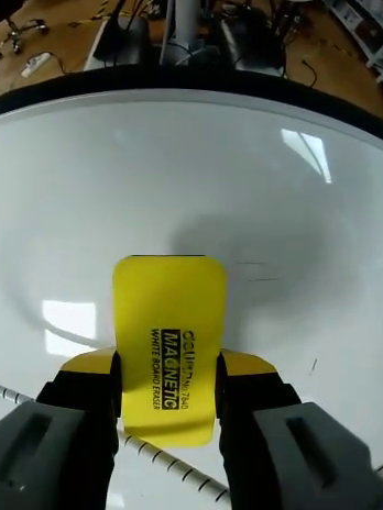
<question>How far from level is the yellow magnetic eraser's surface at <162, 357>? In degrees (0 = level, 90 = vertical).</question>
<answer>2°</answer>
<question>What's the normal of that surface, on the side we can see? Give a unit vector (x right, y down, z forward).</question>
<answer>(0.07, 0.01, -1.00)</answer>
